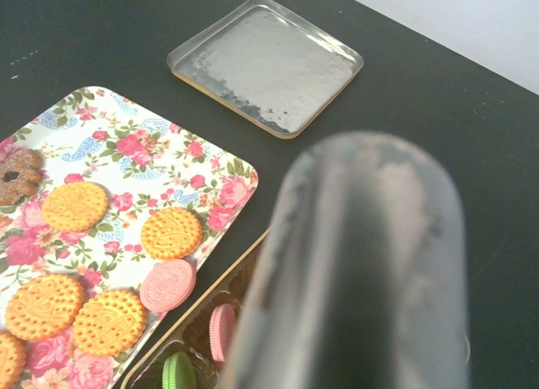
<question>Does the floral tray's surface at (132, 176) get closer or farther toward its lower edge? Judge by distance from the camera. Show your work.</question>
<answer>Normal (right, down, forward): x=0.04, y=-0.49, z=-0.87
Result: Closer.</answer>
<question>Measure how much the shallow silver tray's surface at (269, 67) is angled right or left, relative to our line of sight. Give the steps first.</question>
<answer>Normal (right, down, forward): x=0.03, y=-0.49, z=-0.87
Result: Right by 5 degrees.</answer>
